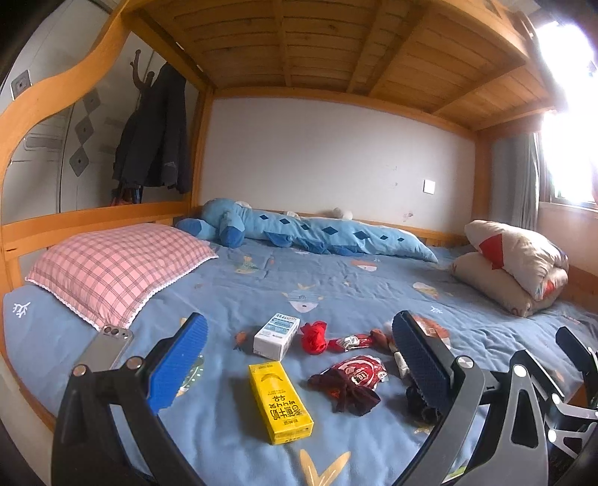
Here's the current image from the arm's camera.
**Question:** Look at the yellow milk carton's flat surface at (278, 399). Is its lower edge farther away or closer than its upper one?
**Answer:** closer

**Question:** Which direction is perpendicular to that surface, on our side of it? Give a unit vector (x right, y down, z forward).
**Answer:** [0.10, -0.97, -0.24]

